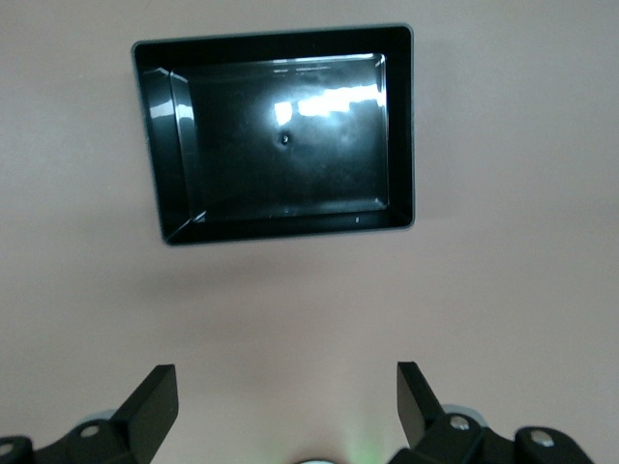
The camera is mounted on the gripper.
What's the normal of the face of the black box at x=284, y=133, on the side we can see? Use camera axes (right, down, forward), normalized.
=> [0.00, 0.25, -0.97]
